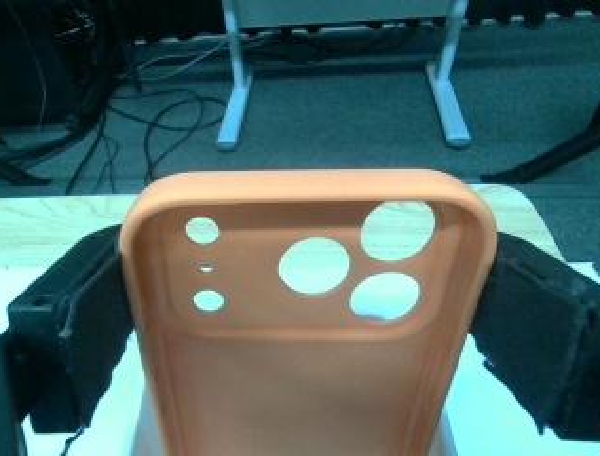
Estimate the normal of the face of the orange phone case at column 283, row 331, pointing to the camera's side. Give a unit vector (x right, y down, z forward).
[0.06, 0.41, -0.91]

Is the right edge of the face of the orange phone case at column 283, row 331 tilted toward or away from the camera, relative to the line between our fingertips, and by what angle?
toward the camera by 3 deg

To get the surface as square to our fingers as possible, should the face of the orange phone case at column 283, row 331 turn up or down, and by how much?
turn it up by 6 deg

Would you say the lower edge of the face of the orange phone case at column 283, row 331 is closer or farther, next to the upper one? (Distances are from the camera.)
farther

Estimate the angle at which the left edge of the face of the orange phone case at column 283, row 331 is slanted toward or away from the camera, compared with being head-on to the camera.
toward the camera by 1 deg

